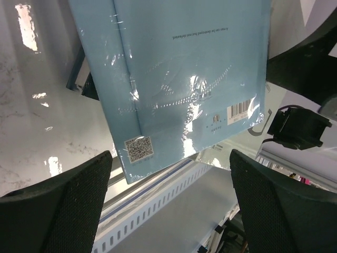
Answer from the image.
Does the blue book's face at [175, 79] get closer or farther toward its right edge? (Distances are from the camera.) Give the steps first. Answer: Normal (right, down, forward): (0.47, 0.36, -0.81)
Result: farther
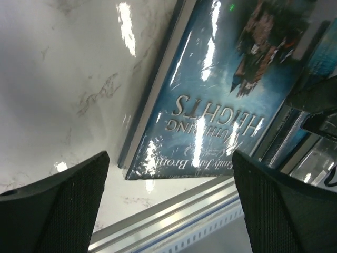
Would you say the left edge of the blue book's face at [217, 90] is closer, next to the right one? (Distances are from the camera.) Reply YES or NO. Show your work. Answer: Normal (right, down, forward): (0.44, 0.50, -0.74)
Result: YES
